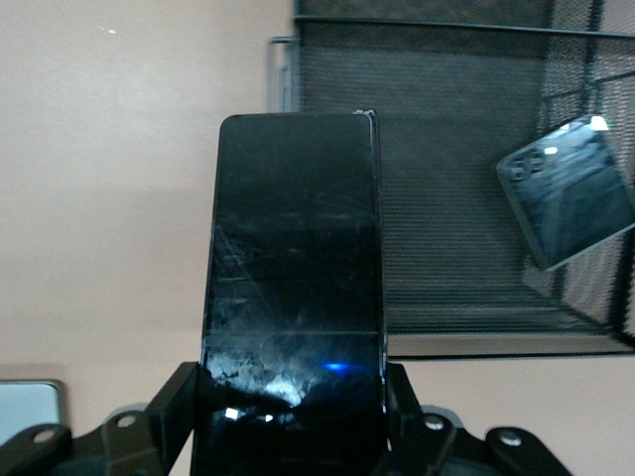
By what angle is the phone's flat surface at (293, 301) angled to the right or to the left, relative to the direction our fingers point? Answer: left by 4°
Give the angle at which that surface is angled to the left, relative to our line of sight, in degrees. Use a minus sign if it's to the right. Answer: 7
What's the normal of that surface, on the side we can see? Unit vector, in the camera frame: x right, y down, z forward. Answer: (-0.06, -0.29, -0.96)
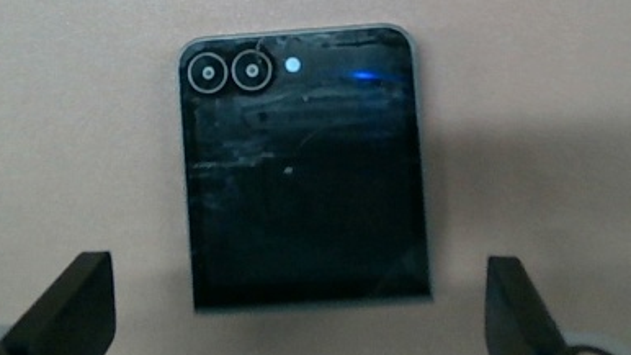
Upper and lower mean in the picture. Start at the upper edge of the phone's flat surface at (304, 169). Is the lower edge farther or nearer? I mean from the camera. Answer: farther
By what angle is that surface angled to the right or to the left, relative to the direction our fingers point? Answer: left by 2°
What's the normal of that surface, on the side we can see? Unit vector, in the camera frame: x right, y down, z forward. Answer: (-0.08, 0.19, -0.98)
